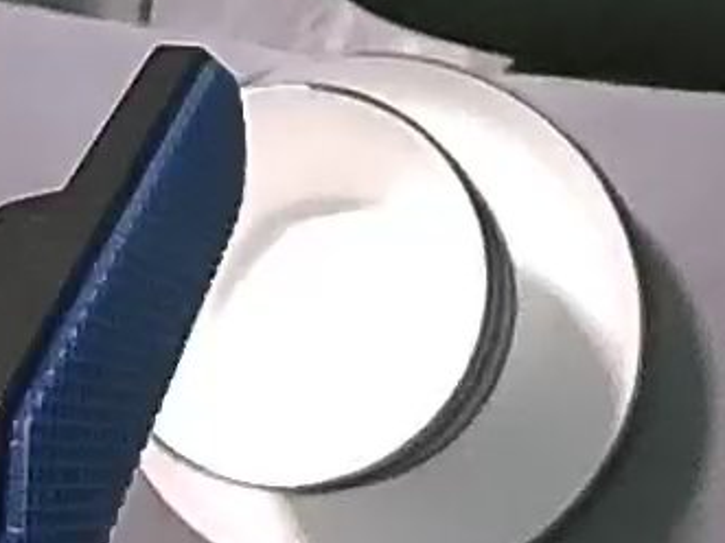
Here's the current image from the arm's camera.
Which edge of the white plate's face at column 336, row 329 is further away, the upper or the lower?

The upper edge.

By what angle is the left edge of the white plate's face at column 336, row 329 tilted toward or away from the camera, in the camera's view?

Away from the camera by 18°.

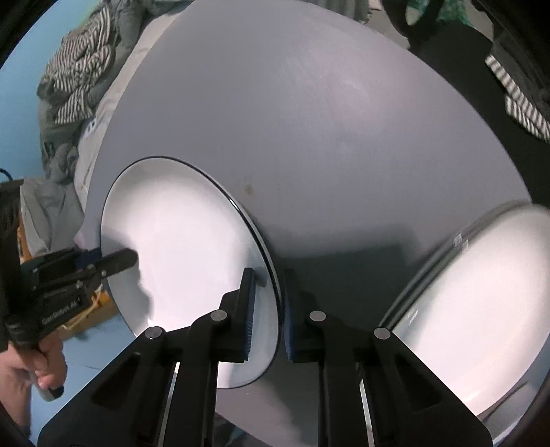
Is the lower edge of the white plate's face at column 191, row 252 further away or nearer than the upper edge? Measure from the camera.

Further away.

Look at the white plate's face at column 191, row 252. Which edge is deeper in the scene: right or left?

The left edge.

